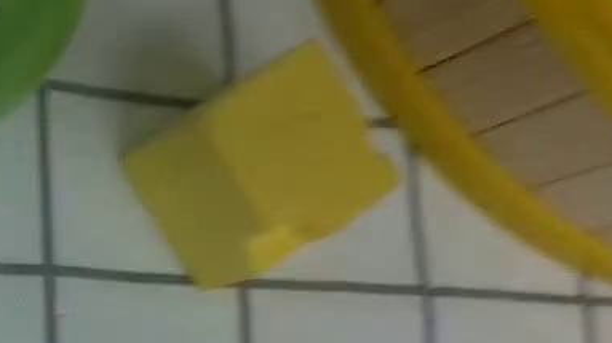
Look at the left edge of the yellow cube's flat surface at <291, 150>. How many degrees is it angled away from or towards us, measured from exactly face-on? 36 deg towards us
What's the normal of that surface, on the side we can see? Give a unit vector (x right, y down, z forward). (0.58, -0.24, -0.78)
